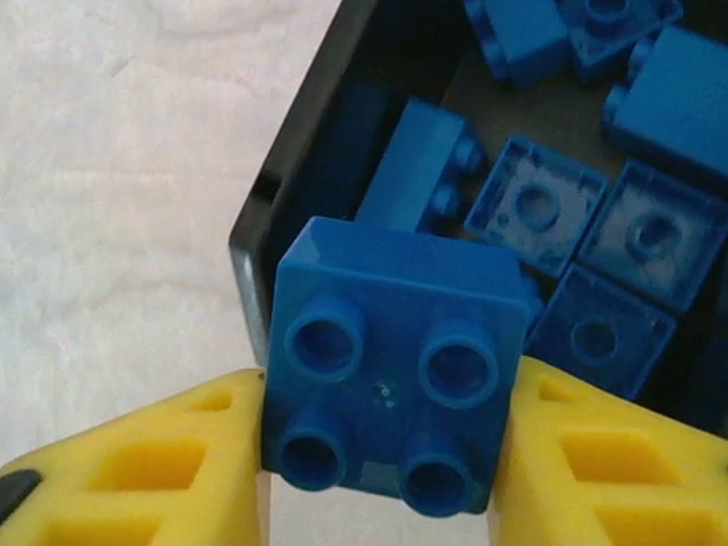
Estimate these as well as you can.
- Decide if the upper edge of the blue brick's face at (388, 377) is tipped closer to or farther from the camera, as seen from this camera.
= closer to the camera
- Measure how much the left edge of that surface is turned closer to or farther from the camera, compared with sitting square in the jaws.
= farther from the camera by 5°
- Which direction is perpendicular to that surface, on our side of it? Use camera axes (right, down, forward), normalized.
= (-0.11, 0.35, -0.93)
